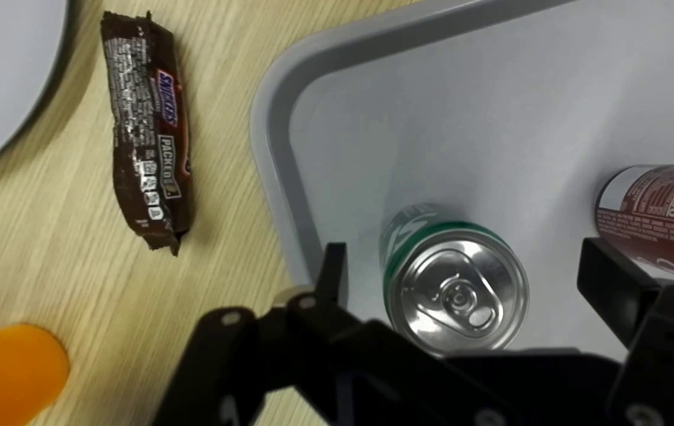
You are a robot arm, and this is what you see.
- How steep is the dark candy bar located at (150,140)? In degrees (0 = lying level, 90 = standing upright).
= 0 degrees
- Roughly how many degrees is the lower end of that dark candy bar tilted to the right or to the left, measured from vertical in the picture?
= 6 degrees right
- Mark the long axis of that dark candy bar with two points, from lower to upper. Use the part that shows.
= (162,256) and (137,11)
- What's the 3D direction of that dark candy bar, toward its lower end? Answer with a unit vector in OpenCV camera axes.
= [0.07, 1.00, 0.06]
